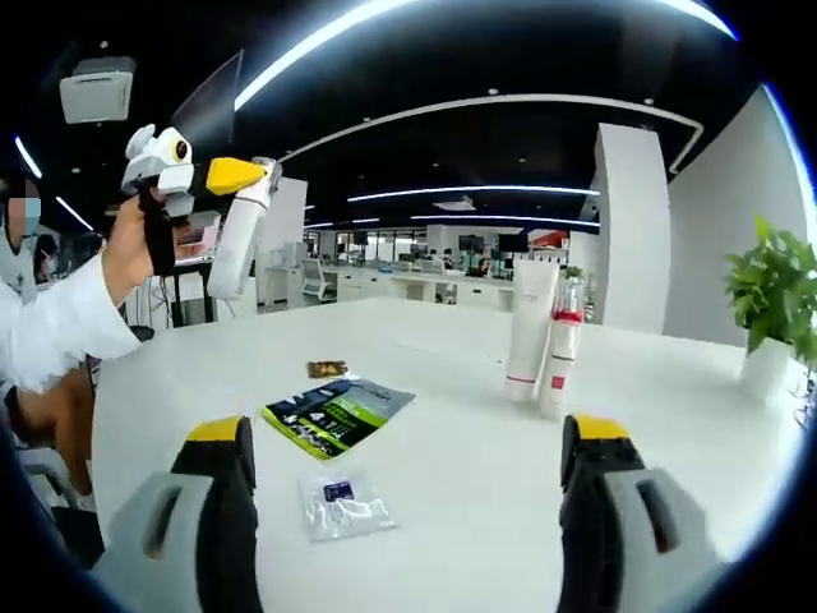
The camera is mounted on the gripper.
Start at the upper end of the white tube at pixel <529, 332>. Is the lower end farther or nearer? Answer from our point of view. farther
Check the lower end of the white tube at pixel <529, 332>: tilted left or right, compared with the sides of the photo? left
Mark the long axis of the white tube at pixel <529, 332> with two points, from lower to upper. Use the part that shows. <515, 401> and <537, 261>
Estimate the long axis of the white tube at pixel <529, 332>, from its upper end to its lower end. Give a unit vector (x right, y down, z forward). (-0.09, 0.99, 0.13)
